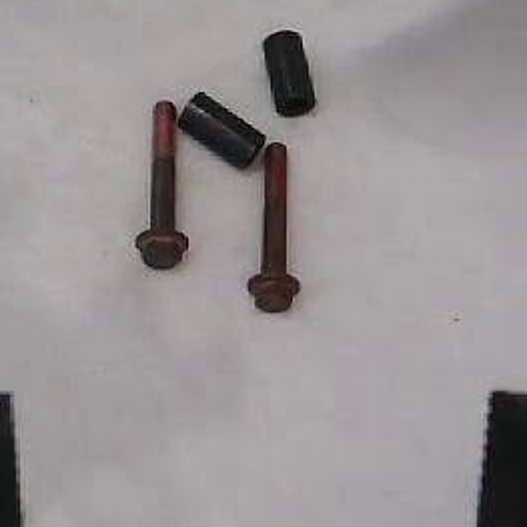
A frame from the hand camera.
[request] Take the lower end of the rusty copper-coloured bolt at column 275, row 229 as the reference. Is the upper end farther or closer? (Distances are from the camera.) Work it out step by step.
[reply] Ends: upper column 277, row 145; lower column 273, row 313
Axis, lower to upper (right, down, forward): x=0.03, y=-0.88, z=0.47
Result: farther
